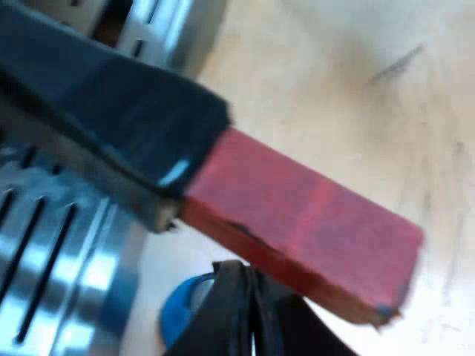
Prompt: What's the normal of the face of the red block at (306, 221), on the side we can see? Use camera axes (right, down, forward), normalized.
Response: x=0.07, y=-0.50, z=-0.87

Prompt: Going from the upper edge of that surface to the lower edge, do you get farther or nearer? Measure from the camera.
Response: Nearer

